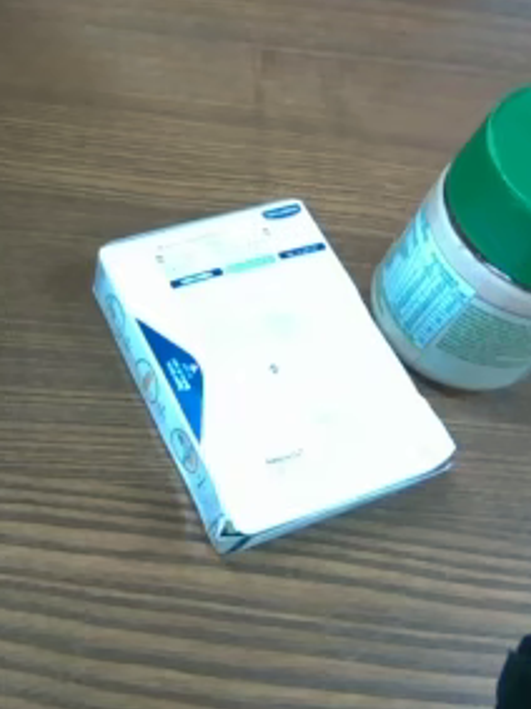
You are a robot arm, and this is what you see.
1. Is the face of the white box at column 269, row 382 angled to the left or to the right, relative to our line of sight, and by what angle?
Right by 19°
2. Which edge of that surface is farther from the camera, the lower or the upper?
Upper
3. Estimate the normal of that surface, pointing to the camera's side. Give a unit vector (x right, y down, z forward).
(0.28, -0.49, -0.83)
